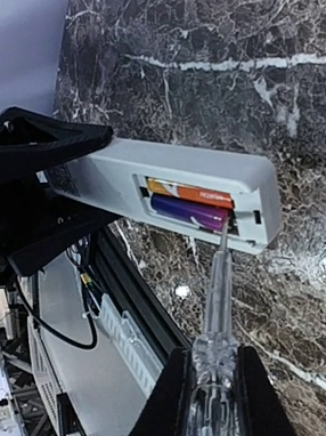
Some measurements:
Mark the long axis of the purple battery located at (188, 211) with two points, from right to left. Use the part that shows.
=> (226, 222) and (150, 201)
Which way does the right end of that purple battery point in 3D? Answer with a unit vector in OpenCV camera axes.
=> (0.74, 0.23, -0.63)
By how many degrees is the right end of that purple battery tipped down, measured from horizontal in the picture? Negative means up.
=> 15
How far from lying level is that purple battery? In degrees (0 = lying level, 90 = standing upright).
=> 18 degrees
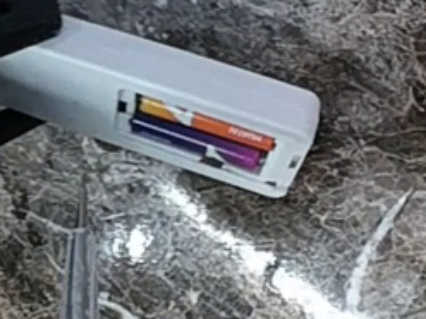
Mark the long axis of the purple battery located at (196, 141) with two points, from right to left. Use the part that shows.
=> (262, 163) and (131, 120)
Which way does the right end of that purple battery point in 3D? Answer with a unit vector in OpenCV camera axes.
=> (0.95, 0.31, 0.01)
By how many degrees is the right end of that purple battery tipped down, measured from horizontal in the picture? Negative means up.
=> 18
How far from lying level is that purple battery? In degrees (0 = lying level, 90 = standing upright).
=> 26 degrees
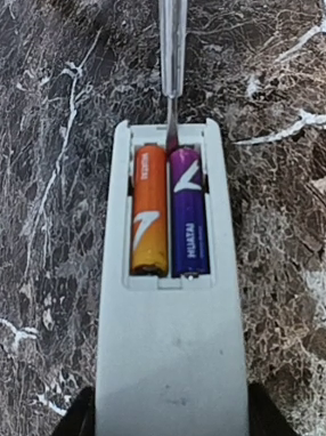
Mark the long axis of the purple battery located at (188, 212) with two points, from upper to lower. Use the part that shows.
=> (183, 147) and (192, 276)
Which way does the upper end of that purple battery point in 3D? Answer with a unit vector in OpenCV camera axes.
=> (-0.02, -0.86, 0.51)
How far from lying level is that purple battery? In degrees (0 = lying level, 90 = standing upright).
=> 14 degrees
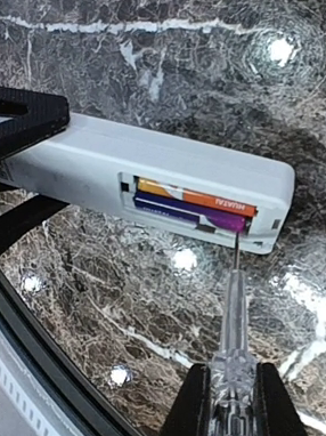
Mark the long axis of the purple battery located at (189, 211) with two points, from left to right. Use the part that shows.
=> (133, 198) and (246, 224)
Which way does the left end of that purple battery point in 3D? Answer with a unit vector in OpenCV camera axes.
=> (-0.96, -0.22, 0.18)
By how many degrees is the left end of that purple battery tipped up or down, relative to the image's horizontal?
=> 13 degrees up
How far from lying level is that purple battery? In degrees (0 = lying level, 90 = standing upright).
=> 25 degrees
